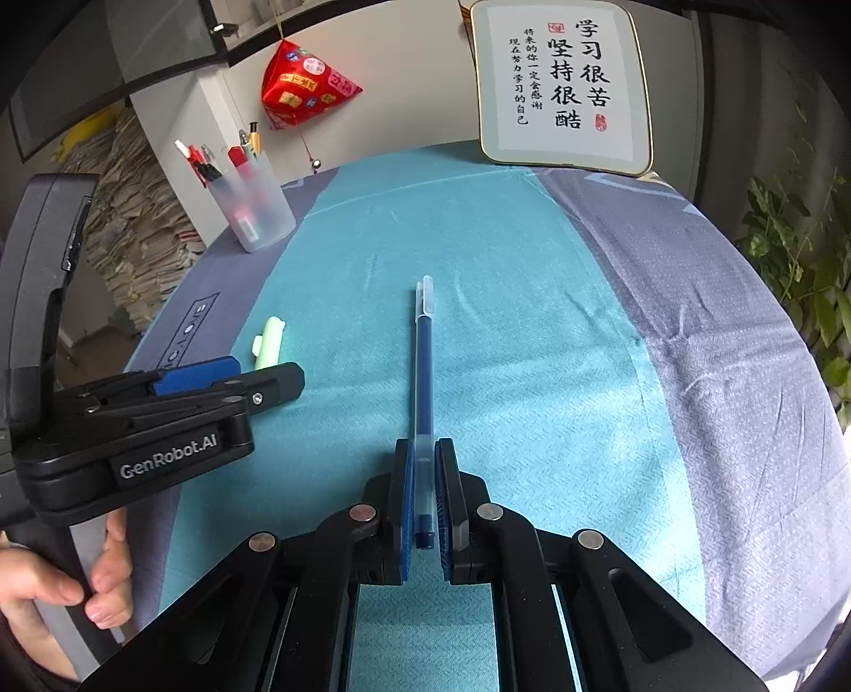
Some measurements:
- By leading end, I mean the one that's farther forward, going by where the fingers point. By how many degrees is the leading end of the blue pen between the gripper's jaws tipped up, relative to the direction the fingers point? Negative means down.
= 37
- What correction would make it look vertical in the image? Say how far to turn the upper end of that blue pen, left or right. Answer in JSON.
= {"turn": "none", "degrees": 0}
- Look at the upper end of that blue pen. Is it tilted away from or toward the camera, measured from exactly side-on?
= away
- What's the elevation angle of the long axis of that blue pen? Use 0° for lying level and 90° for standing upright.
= 1 degree
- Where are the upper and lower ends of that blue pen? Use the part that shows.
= (423, 276) and (424, 548)
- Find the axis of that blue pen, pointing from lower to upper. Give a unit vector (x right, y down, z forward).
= x=-0.01, y=-0.76, z=0.65
